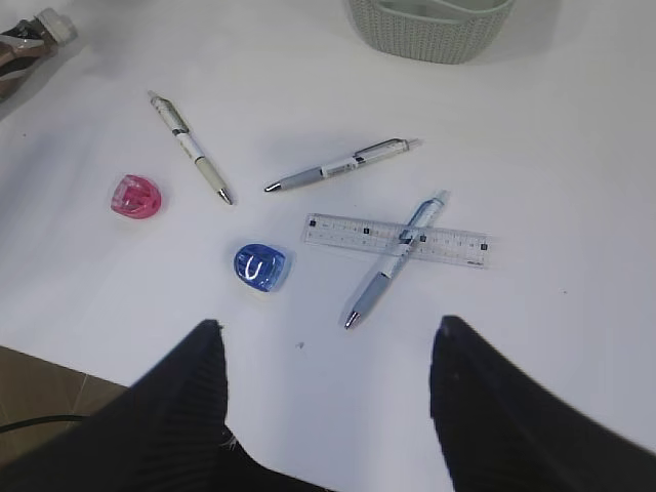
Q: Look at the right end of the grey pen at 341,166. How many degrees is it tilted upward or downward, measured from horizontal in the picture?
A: up by 19 deg
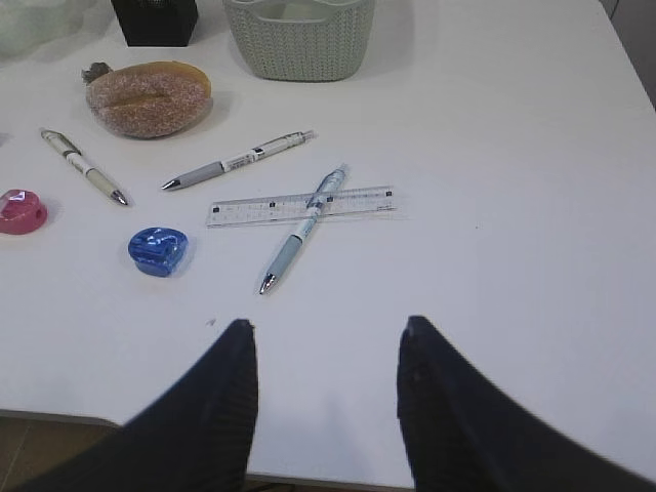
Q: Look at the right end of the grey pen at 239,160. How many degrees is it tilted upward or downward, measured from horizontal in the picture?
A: up by 21 deg
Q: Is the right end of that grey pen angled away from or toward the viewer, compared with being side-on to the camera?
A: away
